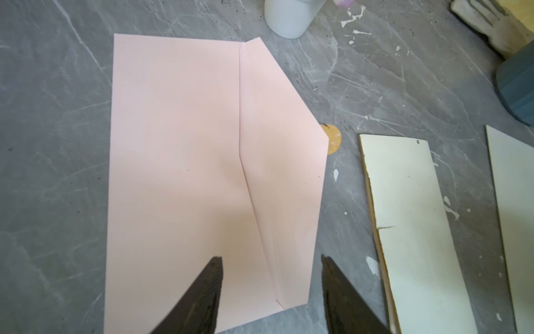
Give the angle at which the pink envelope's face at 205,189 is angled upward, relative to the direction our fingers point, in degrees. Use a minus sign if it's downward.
43
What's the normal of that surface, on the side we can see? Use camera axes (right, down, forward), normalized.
(0.24, -0.24, -0.94)
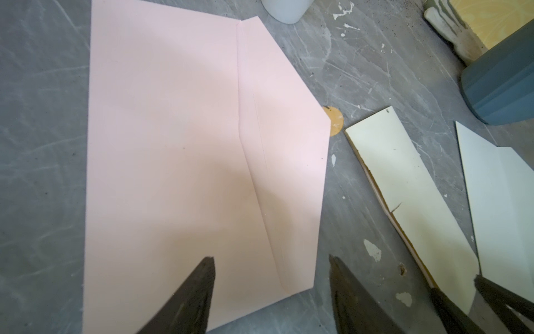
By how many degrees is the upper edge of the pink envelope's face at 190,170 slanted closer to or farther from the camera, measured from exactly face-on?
14° farther.
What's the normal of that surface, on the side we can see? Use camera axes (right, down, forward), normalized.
(0.35, -0.25, -0.90)
